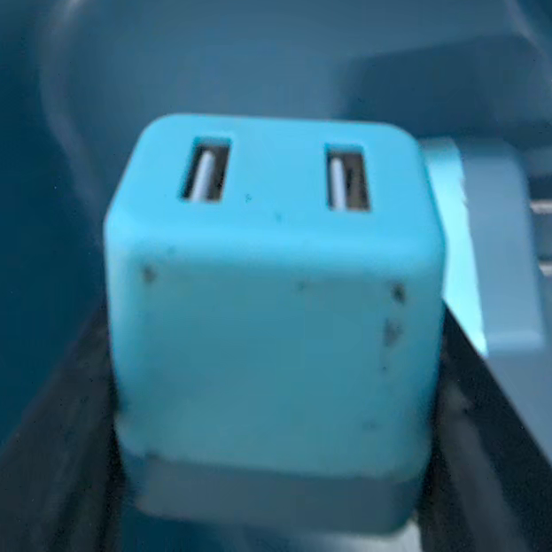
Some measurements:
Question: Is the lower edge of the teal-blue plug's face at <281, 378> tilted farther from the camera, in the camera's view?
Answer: yes

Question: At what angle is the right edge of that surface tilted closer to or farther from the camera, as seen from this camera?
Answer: 0°

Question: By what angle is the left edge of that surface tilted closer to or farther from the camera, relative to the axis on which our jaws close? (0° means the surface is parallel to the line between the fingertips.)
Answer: 2° farther

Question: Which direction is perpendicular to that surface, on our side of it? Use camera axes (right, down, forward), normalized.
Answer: (-0.01, 0.60, -0.80)

